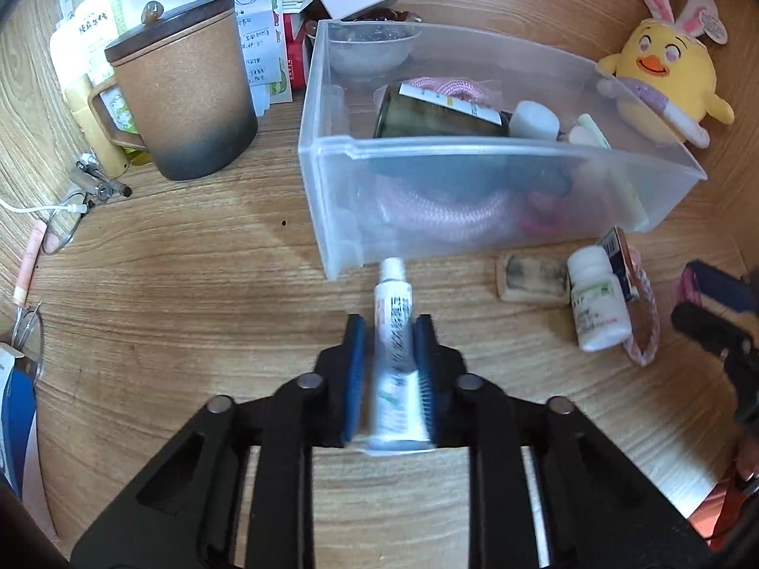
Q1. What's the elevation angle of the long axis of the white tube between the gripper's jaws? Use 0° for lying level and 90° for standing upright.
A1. 7°

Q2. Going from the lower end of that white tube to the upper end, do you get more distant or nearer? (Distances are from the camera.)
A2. more distant

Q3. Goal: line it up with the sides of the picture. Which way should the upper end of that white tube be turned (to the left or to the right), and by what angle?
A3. turn it 3° to the right

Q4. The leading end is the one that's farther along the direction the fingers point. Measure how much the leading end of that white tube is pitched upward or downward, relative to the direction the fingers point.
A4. 34° upward

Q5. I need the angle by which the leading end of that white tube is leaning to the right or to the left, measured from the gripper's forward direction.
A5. 2° to the left

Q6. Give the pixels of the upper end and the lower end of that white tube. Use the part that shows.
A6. 390,257 and 399,454

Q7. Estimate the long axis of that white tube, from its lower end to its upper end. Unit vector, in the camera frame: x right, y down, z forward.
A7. x=-0.01, y=-0.83, z=0.56

